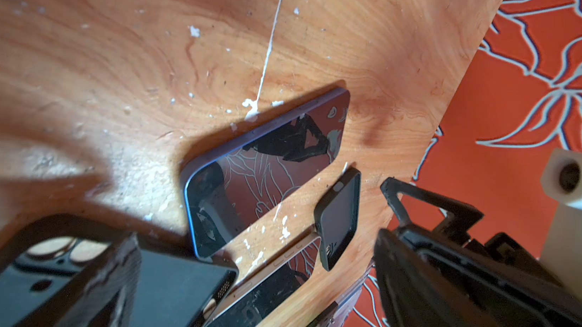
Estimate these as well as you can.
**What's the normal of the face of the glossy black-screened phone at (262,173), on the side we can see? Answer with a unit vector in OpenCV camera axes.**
x=0.72, y=0.50, z=-0.48

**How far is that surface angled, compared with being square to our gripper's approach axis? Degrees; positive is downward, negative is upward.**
2

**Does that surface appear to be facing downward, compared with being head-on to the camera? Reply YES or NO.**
YES

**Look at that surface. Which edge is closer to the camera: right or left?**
Left

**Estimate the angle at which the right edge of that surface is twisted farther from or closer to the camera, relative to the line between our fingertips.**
Farther by 38 deg

